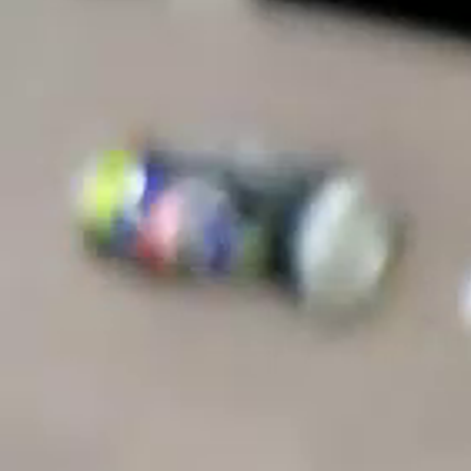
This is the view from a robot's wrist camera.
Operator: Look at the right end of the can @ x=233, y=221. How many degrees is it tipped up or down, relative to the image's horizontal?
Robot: 8 deg down
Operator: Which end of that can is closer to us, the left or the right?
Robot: The right end
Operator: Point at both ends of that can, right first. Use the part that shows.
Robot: x=393, y=246 and x=73, y=201
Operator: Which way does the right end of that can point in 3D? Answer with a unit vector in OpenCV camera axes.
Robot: (0.84, 0.15, -0.52)
